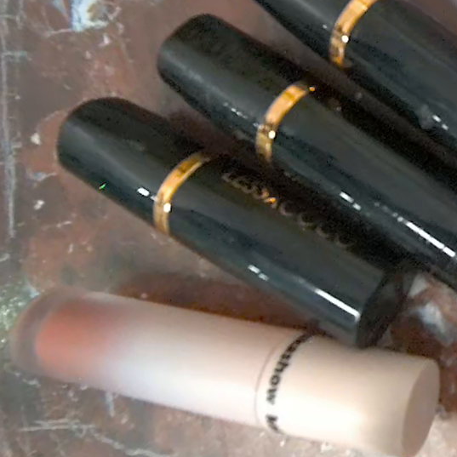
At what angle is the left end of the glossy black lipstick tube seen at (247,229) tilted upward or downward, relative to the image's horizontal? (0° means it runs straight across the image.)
32 degrees upward.
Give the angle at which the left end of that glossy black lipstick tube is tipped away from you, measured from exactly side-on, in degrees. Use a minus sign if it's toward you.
34
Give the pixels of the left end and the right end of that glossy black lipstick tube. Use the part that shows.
(67,117) and (393,319)
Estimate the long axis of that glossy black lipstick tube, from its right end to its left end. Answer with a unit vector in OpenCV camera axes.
x=-0.69, y=-0.48, z=0.54
